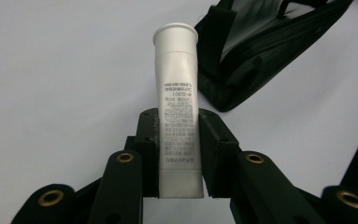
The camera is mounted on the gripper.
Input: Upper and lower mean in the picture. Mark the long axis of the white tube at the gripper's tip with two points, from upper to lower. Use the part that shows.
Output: (172, 23) and (181, 197)
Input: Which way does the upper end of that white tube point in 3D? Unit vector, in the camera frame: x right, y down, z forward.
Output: x=-0.05, y=-0.96, z=0.28
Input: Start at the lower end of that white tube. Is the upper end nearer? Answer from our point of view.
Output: Nope.
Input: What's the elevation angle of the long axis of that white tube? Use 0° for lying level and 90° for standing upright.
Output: 16°.
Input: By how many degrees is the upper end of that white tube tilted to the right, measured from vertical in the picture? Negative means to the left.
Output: -3
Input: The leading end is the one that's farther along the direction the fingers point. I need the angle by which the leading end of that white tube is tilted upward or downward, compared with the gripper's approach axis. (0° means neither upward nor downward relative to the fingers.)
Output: Upward by 56°.
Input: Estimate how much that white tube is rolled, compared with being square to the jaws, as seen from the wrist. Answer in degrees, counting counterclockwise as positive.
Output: 2
